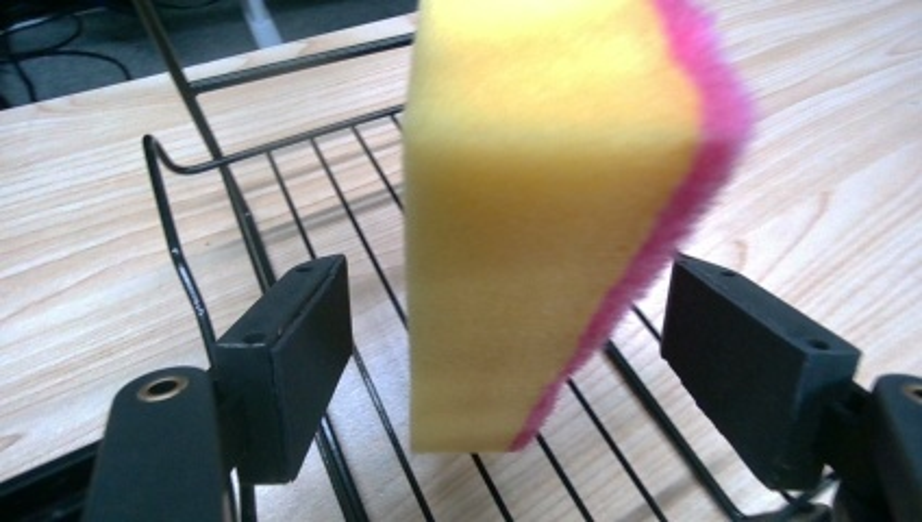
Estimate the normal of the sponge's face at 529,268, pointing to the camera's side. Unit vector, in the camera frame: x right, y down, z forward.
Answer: (-0.10, 0.81, -0.58)
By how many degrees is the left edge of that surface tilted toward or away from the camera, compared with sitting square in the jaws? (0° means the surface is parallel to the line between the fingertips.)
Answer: 6 deg away
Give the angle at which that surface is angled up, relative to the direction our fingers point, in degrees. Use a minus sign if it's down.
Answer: -37
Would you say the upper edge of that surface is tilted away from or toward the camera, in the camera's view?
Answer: toward
